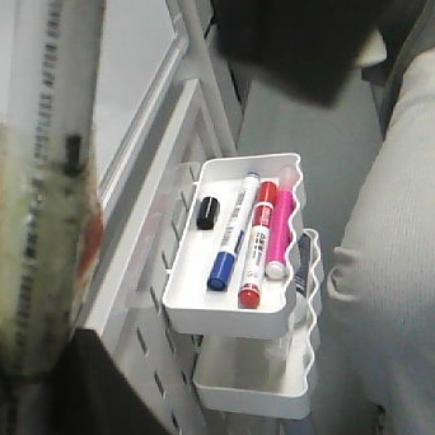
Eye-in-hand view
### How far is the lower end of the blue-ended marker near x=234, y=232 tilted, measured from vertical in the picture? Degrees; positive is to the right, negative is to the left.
-19

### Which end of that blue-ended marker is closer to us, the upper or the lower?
The lower end

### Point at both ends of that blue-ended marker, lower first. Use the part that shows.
x=214, y=291 and x=255, y=173

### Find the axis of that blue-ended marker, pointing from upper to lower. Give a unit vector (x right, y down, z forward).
(-0.23, 0.62, -0.75)

